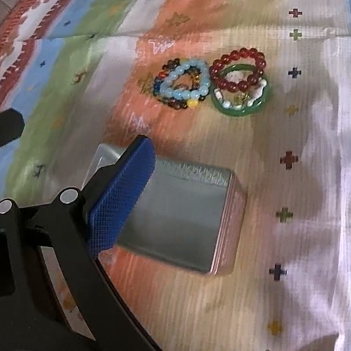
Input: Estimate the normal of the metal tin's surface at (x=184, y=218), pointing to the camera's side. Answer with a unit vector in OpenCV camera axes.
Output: (-0.38, -0.33, -0.86)
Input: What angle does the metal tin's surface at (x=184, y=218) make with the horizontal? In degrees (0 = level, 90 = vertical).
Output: 4°
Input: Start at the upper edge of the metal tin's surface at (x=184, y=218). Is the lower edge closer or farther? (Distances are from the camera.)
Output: Closer
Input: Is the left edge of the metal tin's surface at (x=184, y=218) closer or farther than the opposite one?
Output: Farther
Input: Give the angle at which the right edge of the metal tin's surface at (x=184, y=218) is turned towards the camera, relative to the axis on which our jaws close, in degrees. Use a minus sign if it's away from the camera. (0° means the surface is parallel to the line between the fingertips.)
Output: 6
